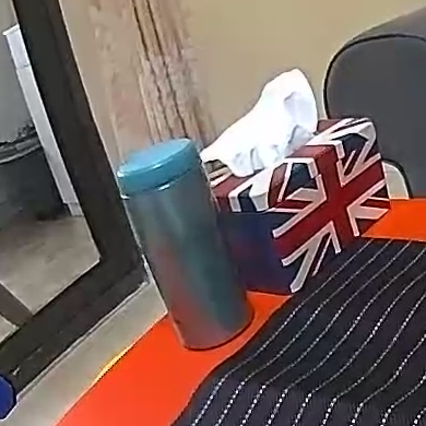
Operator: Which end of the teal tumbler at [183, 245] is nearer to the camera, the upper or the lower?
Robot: The upper end.
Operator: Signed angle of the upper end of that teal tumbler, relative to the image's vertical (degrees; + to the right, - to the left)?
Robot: -19
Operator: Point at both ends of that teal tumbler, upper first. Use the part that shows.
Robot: [151, 146] and [219, 344]
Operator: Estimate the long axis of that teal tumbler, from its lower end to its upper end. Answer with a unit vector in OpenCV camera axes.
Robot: [-0.30, -0.89, -0.35]
